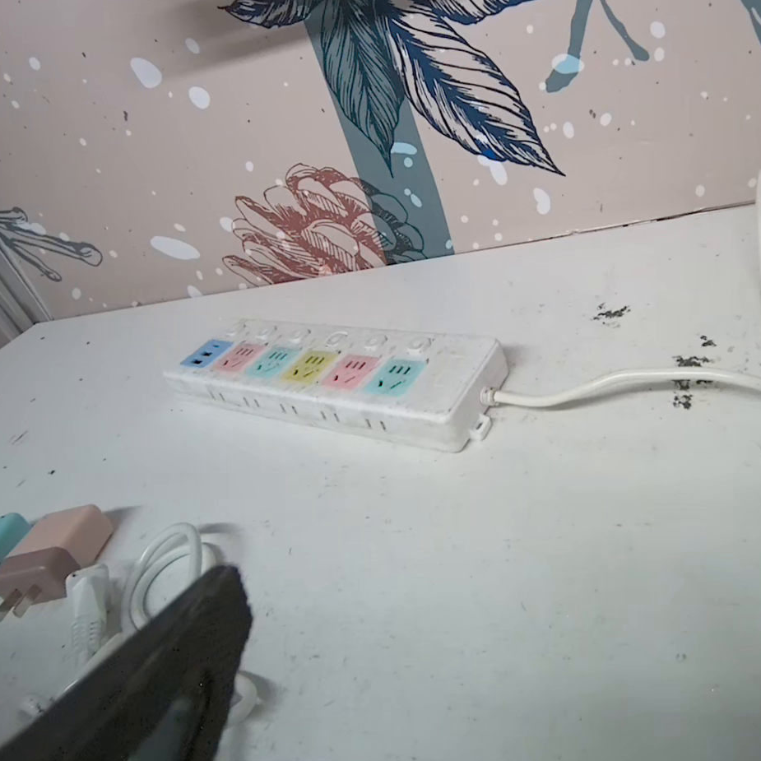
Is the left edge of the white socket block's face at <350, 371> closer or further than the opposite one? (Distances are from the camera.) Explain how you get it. Normal (right, down, forward): [-0.38, -0.75, -0.54]
Result: further
